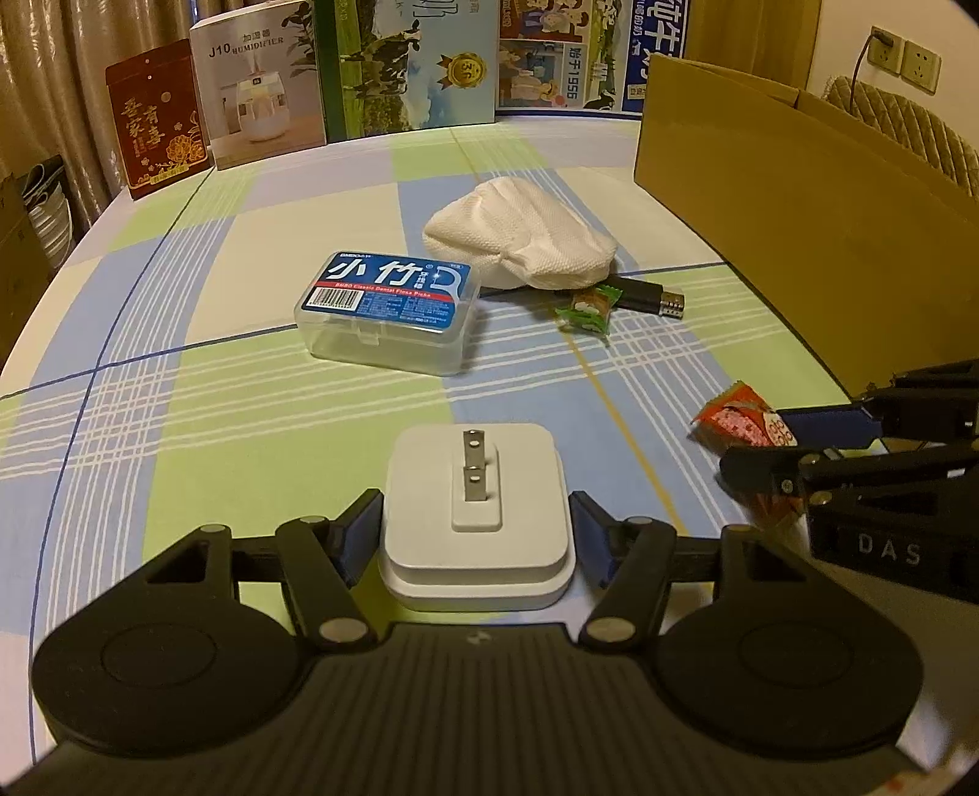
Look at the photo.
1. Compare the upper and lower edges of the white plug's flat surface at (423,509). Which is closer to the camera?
the lower edge
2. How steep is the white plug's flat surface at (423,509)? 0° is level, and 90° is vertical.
2 deg
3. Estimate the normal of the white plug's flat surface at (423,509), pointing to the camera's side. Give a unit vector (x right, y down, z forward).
[0.01, -0.66, -0.75]
